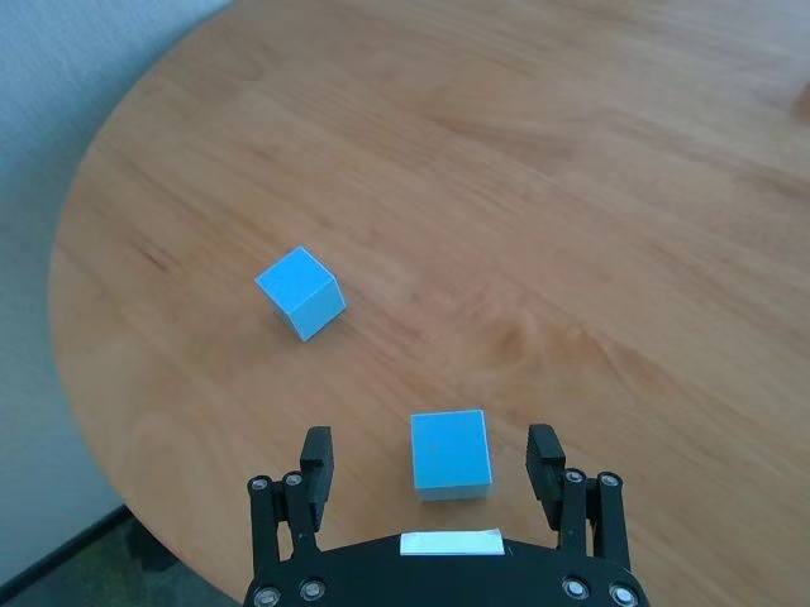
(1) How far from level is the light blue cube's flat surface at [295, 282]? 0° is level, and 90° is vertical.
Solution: 1°
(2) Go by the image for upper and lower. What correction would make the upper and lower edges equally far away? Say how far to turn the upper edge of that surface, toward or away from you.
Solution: Turn it toward me by 34°
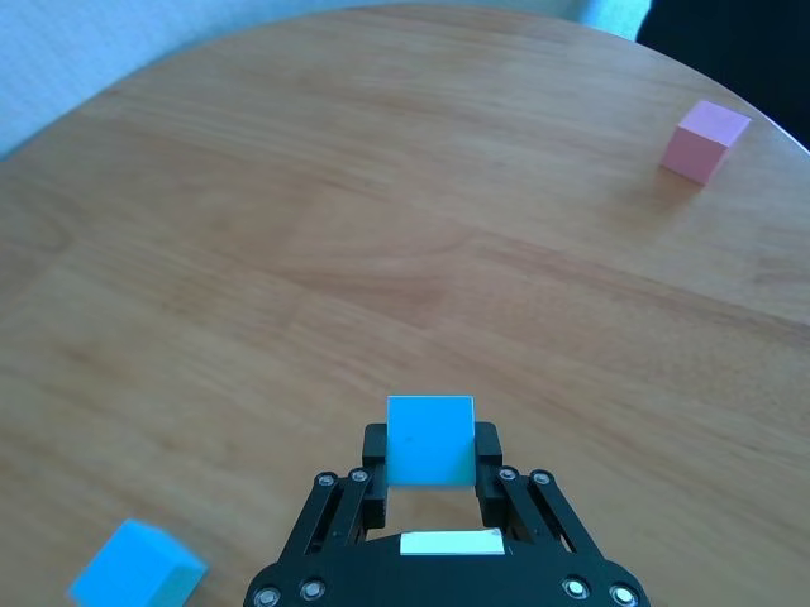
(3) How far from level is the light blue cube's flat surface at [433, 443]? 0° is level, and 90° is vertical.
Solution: 11°
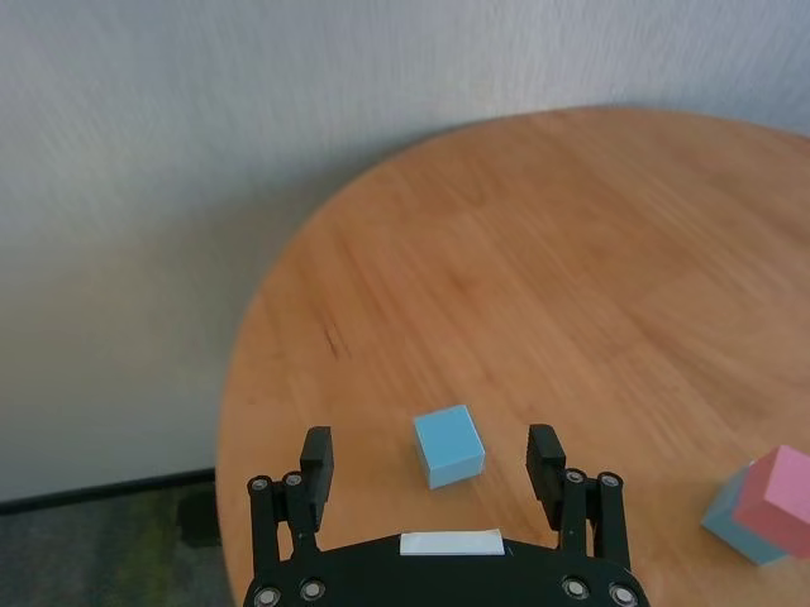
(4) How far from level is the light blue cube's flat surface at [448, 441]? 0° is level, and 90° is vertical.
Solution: 1°
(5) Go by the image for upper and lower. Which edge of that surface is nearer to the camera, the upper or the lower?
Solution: The lower edge
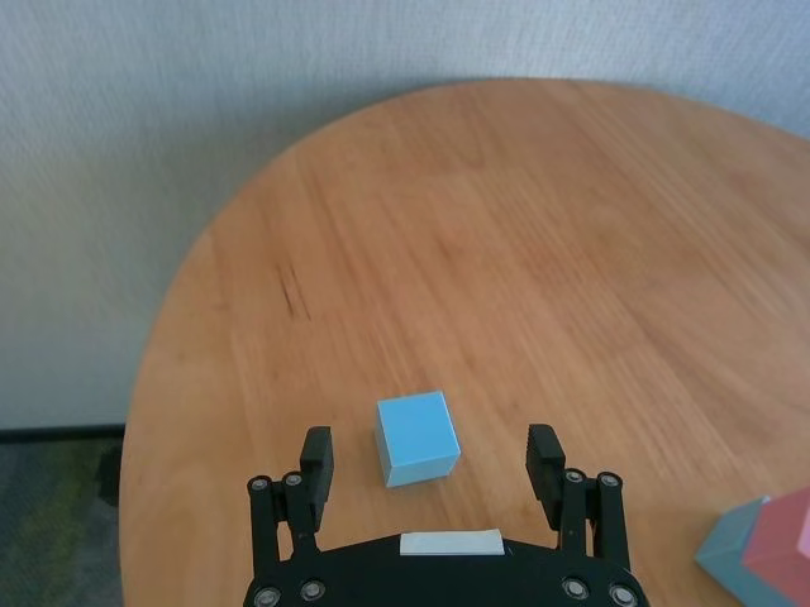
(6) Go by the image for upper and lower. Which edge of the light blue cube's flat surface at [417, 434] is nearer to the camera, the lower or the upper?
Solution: The lower edge
